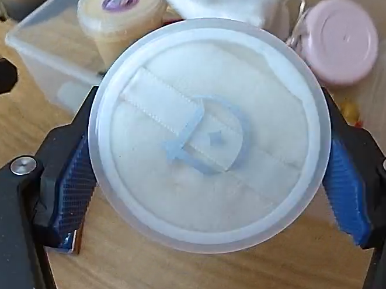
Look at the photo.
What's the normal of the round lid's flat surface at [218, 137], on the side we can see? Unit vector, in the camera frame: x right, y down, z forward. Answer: x=-0.07, y=0.15, z=-0.99
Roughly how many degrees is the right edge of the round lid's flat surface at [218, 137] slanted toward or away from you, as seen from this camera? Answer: 0°
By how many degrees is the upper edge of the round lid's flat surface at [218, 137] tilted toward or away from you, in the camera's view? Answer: Toward by 8°
